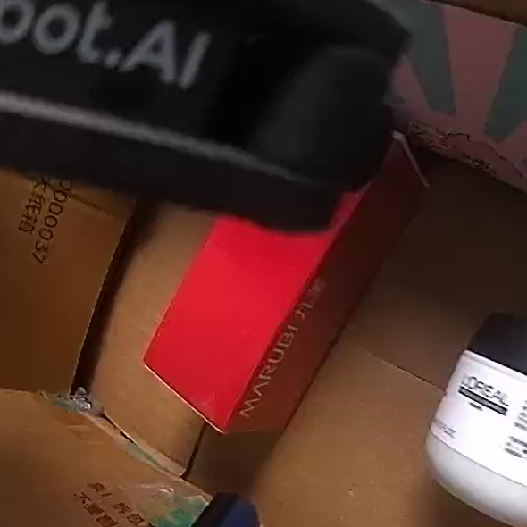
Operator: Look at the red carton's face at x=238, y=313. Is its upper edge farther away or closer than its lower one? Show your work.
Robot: Normal (right, down, forward): (-0.46, -0.23, -0.86)
Result: Farther away
